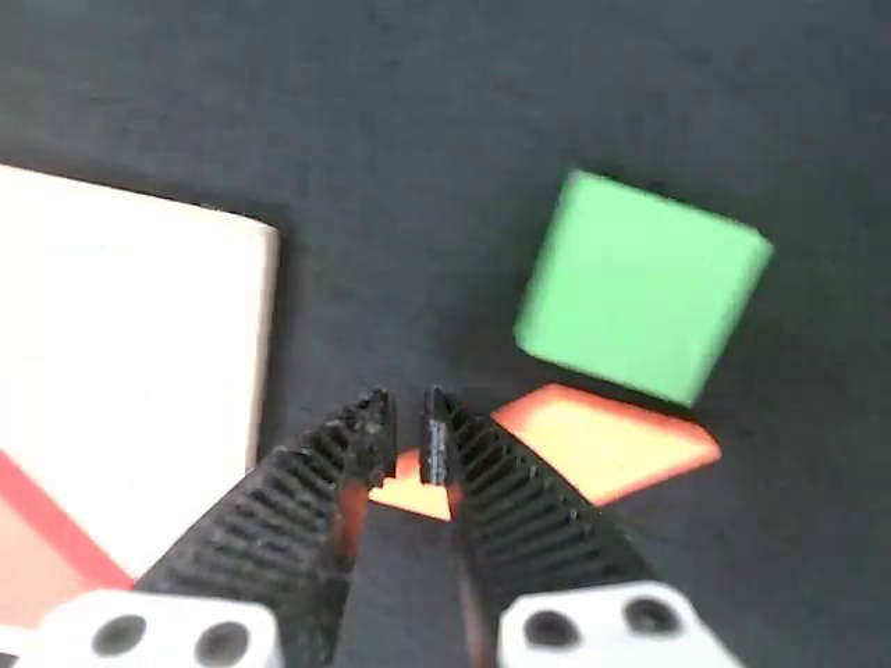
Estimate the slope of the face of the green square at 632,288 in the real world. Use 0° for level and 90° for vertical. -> 0°
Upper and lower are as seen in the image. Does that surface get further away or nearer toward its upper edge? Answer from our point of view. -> nearer
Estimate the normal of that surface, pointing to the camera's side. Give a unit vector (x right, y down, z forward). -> [0.01, 0.38, -0.93]
